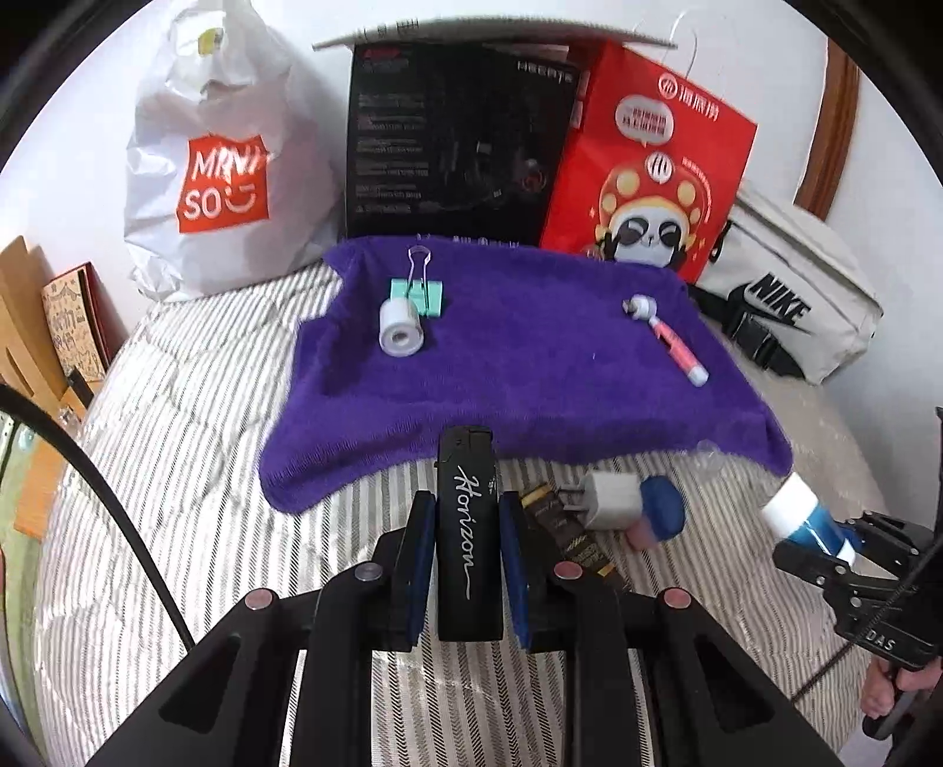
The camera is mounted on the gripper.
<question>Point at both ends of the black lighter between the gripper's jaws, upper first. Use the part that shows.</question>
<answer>(465, 425) and (472, 642)</answer>
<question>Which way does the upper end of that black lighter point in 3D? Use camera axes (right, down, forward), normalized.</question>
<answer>x=-0.04, y=-0.82, z=0.57</answer>
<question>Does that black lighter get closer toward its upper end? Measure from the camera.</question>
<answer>No</answer>
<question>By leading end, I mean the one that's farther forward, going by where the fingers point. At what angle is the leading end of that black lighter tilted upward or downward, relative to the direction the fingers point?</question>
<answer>Up by 44°</answer>
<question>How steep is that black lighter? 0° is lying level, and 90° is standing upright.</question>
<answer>10°</answer>
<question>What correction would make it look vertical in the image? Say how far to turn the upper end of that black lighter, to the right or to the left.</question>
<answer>Turn it right by 2°</answer>
